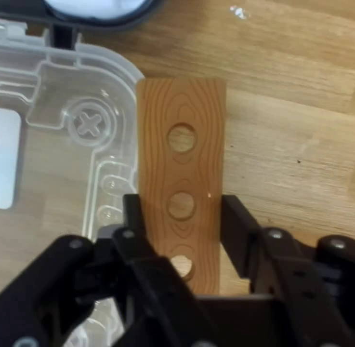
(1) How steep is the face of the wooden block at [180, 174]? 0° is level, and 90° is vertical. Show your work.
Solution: Normal (right, down, forward): (0.26, 0.08, -0.96)
Up: (0.12, 0.20, -0.97)
Result: 10 degrees
